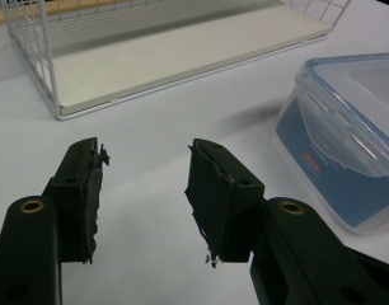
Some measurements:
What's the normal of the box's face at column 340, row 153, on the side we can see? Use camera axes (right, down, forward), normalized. [-0.90, 0.20, -0.39]
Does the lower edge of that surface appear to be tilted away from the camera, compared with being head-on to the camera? yep
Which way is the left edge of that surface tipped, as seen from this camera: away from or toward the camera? away
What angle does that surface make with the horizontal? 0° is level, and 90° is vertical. 86°
